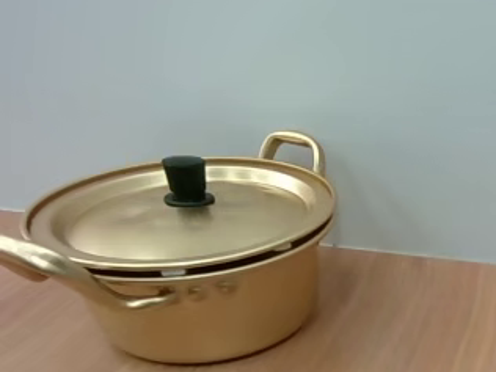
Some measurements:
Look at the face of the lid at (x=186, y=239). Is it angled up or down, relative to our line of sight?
up
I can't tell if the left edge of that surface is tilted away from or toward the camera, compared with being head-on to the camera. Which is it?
away
